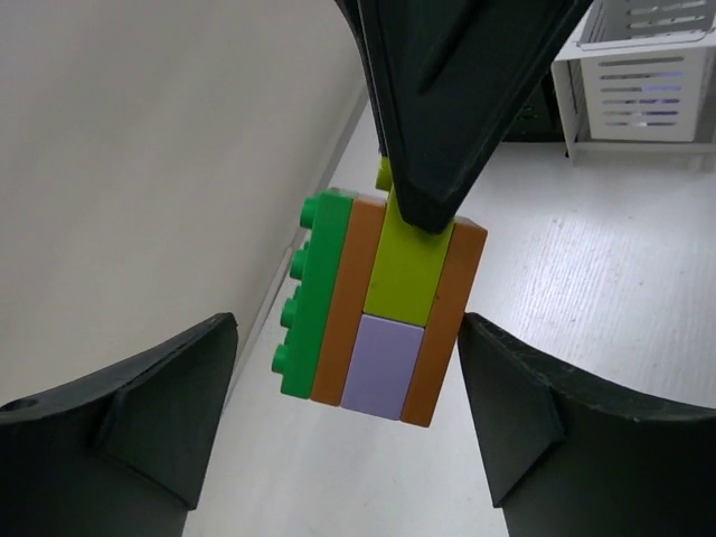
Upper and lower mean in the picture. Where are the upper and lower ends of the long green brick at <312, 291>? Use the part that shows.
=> <334, 190> and <291, 396>
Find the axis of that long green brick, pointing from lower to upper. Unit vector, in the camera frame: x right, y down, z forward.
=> [0.22, -0.96, -0.19]
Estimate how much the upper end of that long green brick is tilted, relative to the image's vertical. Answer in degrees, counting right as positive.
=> 12
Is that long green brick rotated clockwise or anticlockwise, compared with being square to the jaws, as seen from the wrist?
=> clockwise
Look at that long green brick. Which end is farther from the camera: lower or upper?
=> the lower end
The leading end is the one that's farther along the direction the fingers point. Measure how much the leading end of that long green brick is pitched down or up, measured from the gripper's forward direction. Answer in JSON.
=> {"direction": "up", "degrees": 51}
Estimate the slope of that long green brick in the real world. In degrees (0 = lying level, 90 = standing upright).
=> 25°
